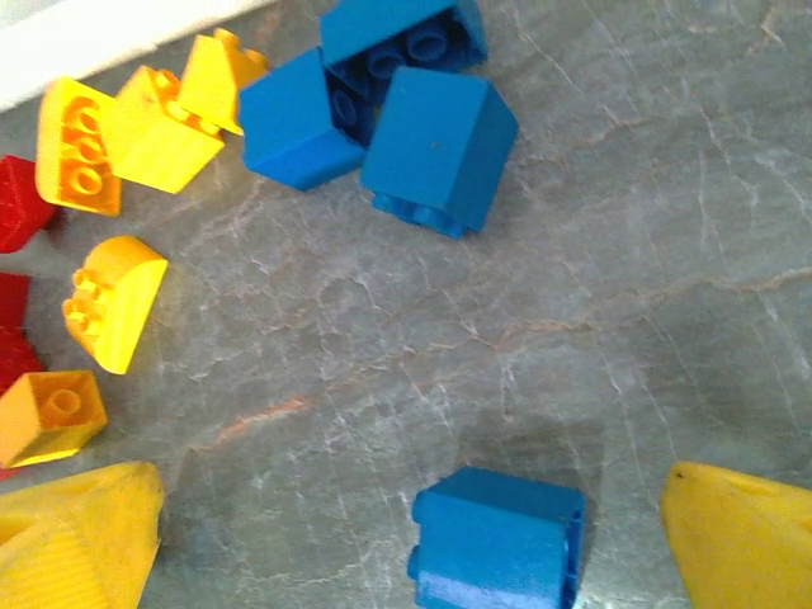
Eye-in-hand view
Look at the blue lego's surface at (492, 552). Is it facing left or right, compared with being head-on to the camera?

left

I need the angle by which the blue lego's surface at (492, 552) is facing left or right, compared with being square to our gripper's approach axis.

left by 31 degrees

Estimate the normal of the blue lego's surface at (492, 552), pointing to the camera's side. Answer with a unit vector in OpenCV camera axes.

x=-0.47, y=-0.08, z=-0.88

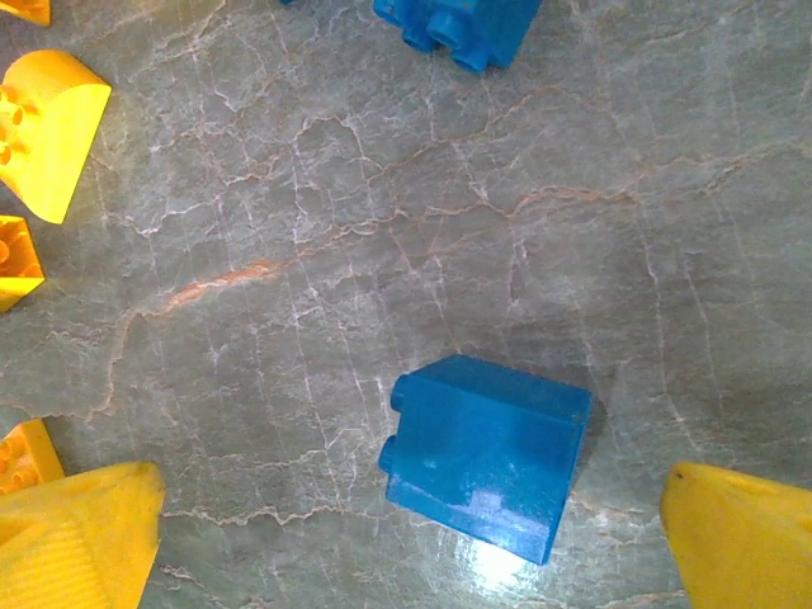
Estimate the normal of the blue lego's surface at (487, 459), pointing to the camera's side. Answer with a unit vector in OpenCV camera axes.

x=-0.43, y=0.05, z=-0.90

